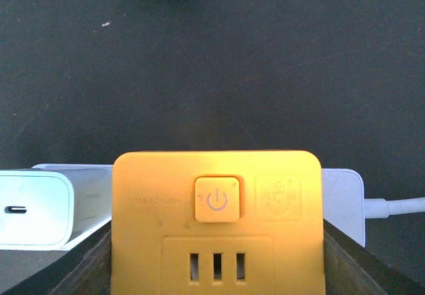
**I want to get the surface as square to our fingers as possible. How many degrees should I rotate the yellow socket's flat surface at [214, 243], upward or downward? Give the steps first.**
Normal (right, down, forward): x=0.01, y=-0.04, z=-1.00
Fingers: x=0.01, y=-0.47, z=0.88
Result: turn it down by 31 deg

